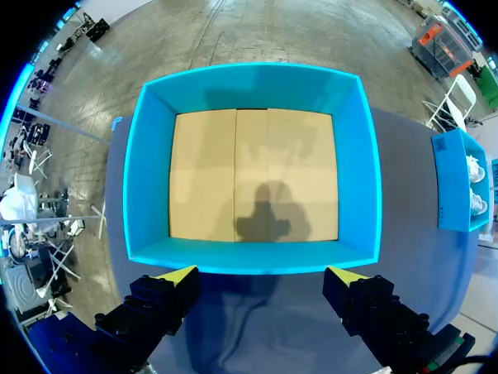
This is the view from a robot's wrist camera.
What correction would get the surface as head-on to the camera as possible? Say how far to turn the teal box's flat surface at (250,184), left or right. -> Turn it right by 3°.
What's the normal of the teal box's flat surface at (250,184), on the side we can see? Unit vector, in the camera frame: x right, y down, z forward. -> [-0.07, -0.08, -0.99]
